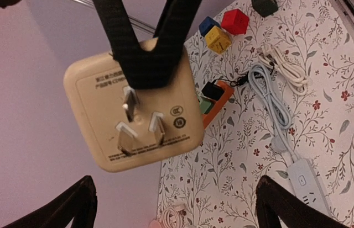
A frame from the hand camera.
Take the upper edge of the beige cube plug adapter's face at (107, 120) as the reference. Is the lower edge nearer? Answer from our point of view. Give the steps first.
Normal (right, down, forward): (0.17, 0.34, -0.93)
Result: no

